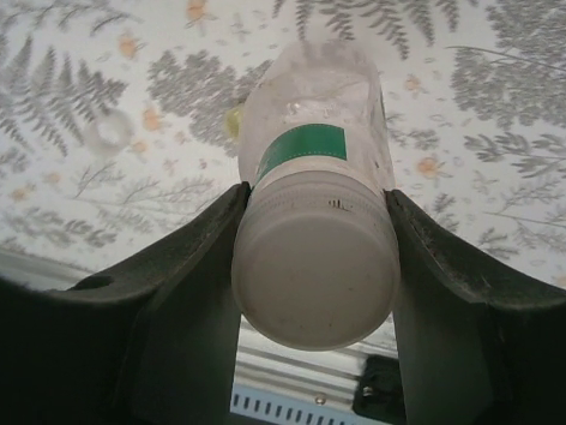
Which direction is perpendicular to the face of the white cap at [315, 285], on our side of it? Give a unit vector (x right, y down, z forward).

[-0.09, 0.38, -0.92]

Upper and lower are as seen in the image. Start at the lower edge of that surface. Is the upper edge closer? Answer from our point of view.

Yes.

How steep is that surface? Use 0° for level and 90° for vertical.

10 degrees.

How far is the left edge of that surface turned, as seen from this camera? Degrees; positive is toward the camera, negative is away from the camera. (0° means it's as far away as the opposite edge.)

-2

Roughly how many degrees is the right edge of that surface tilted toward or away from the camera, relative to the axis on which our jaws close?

0 degrees.

